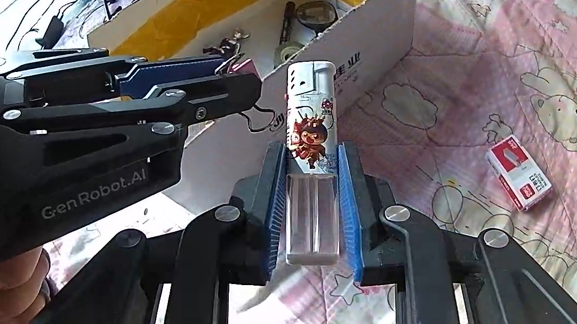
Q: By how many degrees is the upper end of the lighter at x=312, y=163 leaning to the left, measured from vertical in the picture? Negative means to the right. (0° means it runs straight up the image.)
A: 0
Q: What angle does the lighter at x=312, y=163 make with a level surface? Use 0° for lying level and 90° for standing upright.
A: 19°
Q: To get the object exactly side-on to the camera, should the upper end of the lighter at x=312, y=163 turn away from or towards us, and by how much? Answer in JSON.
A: {"turn": "towards", "degrees": 7}
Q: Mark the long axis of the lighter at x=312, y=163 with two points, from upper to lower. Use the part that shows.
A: x=312, y=61 and x=312, y=264
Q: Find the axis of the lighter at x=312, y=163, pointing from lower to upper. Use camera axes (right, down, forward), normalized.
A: [0.02, -0.99, 0.11]
